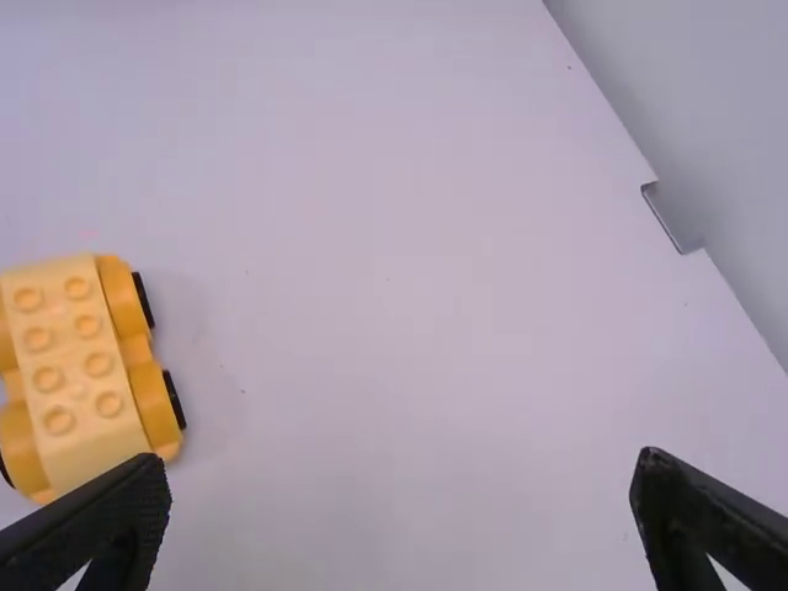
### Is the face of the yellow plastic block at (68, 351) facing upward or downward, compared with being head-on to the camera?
up

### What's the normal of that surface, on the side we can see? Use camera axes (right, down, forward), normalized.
x=0.34, y=-0.36, z=-0.87

